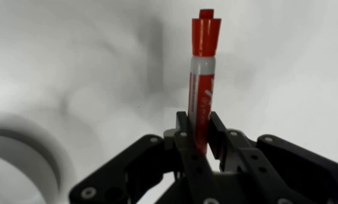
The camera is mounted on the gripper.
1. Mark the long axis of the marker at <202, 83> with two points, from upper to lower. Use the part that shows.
<207, 9> and <197, 152>
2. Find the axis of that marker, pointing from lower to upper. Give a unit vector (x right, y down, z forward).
[0.01, -0.93, -0.37]
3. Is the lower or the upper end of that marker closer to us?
Upper
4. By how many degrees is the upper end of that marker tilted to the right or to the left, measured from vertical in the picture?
Right by 4°
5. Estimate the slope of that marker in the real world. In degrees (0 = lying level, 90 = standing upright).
2°
